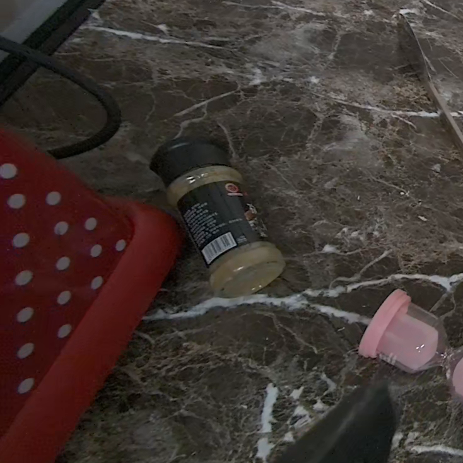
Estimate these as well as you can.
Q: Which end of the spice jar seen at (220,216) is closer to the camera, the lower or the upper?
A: Lower
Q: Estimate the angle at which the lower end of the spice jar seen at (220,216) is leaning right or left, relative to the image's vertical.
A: Right by 27°
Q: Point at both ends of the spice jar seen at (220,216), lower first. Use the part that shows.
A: (257,290) and (180,137)
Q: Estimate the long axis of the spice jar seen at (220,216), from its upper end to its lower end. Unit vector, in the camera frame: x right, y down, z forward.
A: [0.35, 0.80, -0.49]
